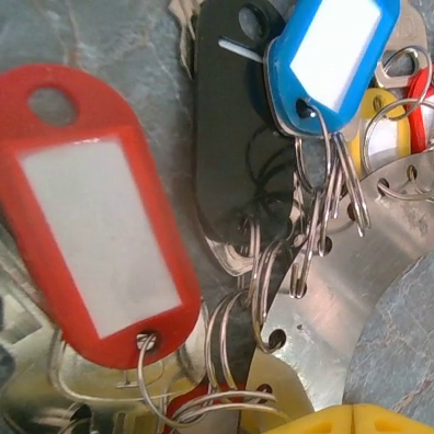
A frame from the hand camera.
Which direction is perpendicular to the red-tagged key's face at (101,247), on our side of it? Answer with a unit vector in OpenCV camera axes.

[0.40, 0.02, -0.92]

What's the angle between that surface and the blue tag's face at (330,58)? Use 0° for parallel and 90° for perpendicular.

3°

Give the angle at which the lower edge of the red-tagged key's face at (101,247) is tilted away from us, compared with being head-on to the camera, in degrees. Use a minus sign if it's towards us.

5

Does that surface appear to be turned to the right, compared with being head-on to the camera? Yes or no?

yes

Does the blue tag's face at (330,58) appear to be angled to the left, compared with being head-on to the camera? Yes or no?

no

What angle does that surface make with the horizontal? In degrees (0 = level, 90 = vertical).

3°

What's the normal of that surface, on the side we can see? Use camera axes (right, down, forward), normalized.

[0.35, -0.01, -0.94]

